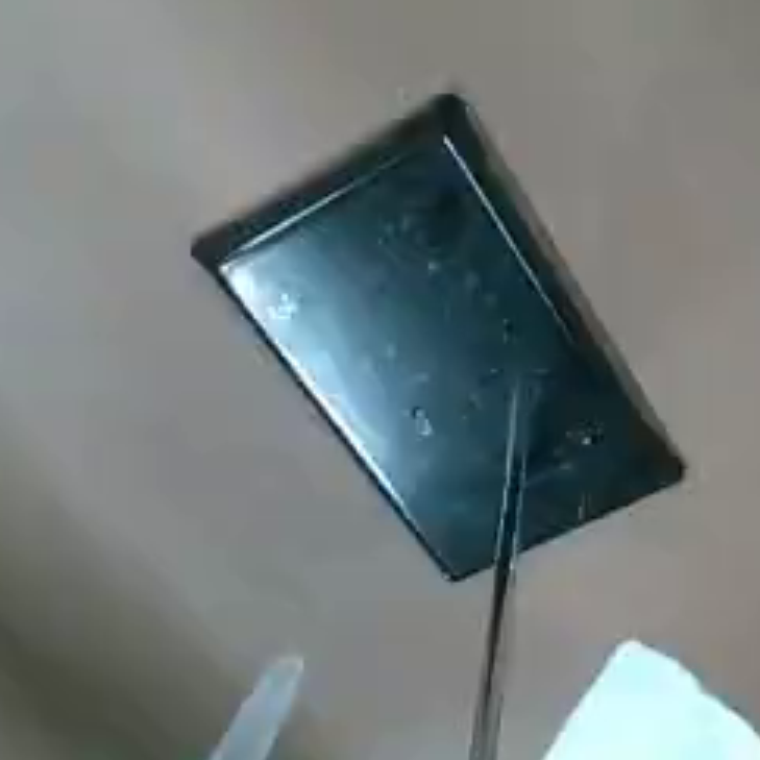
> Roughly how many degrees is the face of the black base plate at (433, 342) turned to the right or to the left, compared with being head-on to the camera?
6 degrees left
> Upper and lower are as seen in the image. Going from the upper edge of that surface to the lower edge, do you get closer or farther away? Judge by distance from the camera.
farther away
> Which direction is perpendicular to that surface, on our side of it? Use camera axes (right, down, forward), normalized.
(-0.13, 0.46, -0.88)
